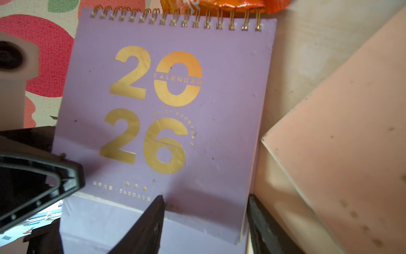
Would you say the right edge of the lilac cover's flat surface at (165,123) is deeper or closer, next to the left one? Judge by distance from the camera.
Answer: closer
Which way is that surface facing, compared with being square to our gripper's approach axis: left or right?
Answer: left
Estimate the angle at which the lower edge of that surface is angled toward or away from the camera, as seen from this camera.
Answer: 2° toward the camera
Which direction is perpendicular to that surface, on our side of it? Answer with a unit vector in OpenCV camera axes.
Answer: x=-0.19, y=-0.01, z=-0.98
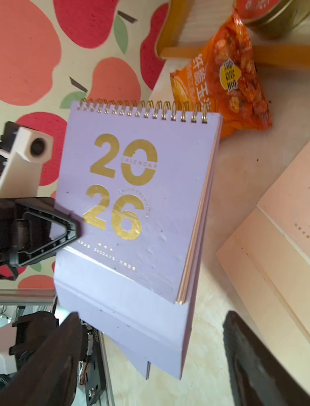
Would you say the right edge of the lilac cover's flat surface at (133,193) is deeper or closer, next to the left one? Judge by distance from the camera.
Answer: closer
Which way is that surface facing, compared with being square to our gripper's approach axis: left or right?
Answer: left
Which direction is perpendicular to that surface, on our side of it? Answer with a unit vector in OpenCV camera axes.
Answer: x=-0.42, y=0.02, z=-0.91
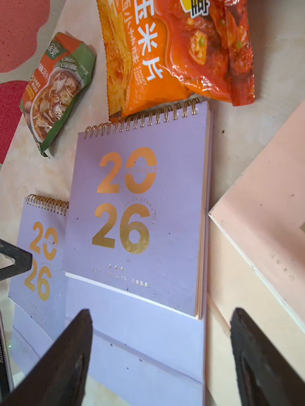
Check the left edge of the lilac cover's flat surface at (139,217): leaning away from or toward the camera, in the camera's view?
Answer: away from the camera
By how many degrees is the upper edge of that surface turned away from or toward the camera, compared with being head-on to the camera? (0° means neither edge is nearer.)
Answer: 5° away from the camera
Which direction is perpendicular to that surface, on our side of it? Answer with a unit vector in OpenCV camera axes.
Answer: x=-0.60, y=-0.11, z=-0.79
